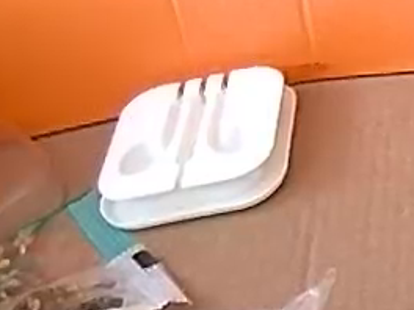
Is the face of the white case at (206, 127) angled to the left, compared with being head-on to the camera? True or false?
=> true
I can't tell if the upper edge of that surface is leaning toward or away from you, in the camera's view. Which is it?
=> away
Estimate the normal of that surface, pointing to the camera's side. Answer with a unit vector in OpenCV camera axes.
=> [-0.30, -0.73, -0.61]
